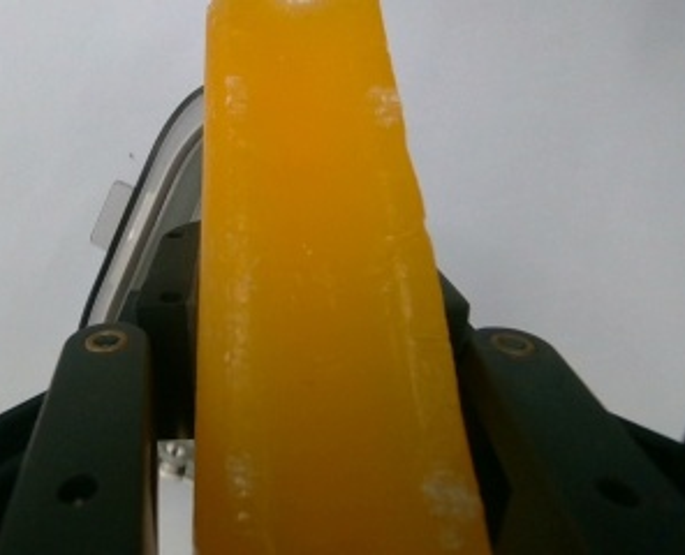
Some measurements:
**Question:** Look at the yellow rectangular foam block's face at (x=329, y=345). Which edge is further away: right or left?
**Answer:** right

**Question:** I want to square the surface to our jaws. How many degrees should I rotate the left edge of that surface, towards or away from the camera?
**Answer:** 0°

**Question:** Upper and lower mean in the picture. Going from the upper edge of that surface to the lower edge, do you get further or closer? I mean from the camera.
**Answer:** closer

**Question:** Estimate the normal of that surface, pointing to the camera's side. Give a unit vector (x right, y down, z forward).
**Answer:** [0.18, -0.36, -0.92]

